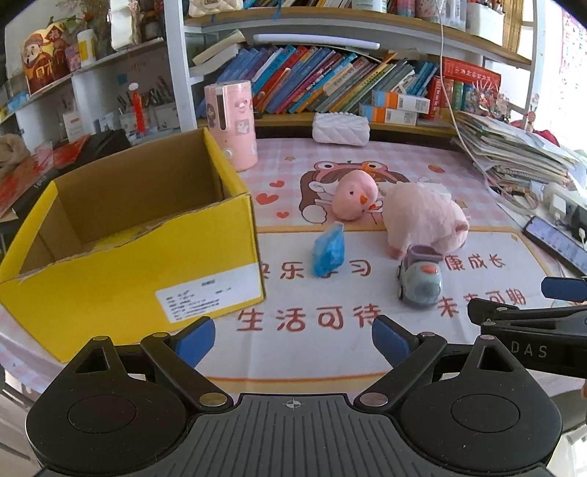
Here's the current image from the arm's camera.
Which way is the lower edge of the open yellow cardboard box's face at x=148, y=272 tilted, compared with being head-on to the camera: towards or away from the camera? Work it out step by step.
Normal (right, down, forward): [0.43, 0.57, -0.70]
Result: Away.
